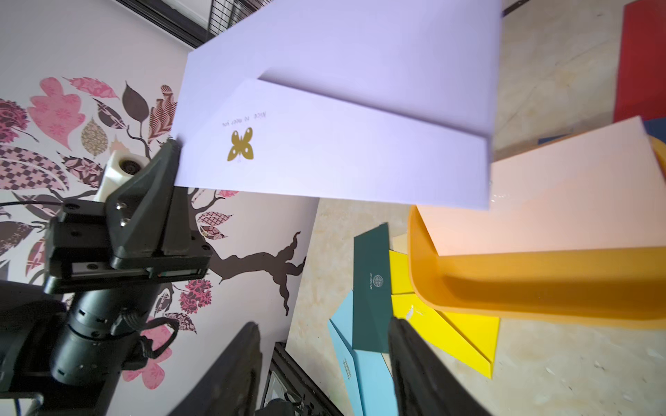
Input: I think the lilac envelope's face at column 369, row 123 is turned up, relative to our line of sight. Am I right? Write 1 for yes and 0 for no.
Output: 1
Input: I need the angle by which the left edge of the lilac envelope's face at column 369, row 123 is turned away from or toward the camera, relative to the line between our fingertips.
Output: 34° away
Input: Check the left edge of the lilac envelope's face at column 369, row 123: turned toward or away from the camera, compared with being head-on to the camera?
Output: Away
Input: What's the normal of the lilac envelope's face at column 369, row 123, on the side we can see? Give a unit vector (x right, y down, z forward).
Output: (-0.54, -0.15, -0.83)
